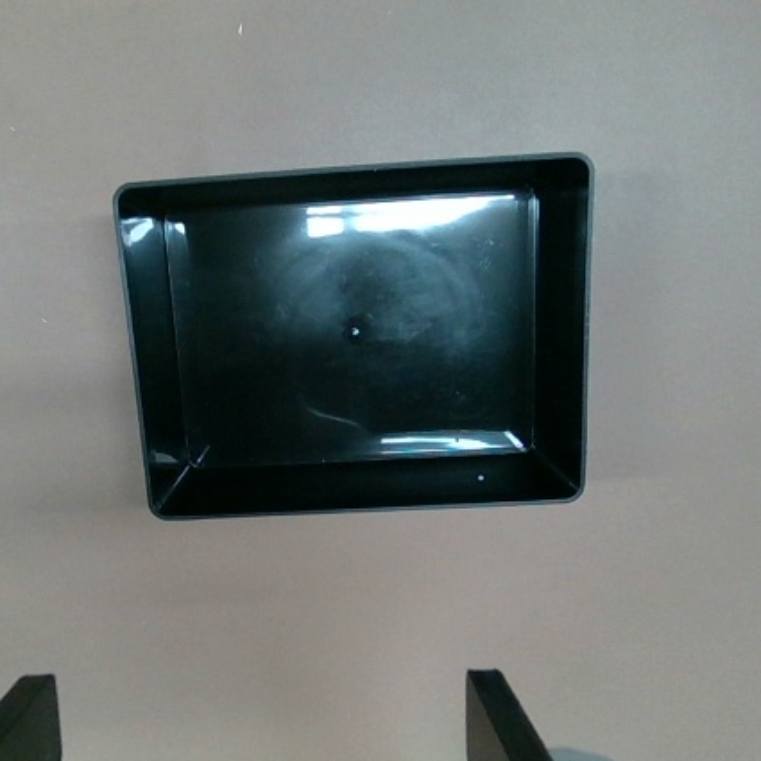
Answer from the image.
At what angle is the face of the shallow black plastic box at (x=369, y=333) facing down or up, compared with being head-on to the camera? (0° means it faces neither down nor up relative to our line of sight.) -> down by 6°
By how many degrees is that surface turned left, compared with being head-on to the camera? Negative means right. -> -2
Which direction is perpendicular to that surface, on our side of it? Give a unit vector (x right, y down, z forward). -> (0.05, 0.18, -0.98)
